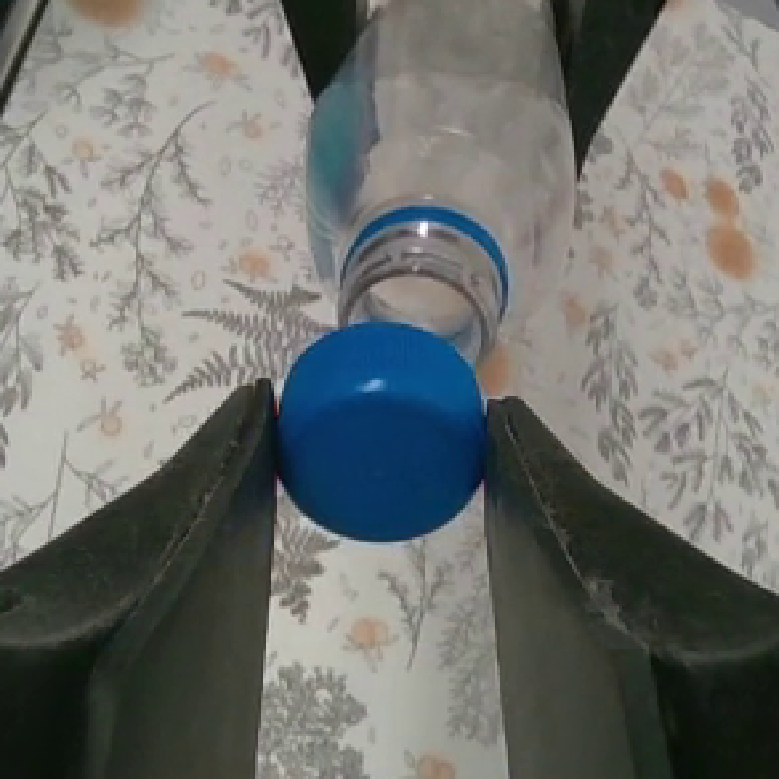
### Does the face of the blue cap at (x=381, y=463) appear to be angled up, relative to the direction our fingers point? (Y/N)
Y

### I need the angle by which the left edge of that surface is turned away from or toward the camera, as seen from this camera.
1° toward

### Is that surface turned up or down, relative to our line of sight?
down

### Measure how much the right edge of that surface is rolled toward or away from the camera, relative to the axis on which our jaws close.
2° away

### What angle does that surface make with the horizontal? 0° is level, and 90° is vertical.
58°

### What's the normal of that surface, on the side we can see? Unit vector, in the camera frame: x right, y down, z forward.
x=0.02, y=0.54, z=-0.84

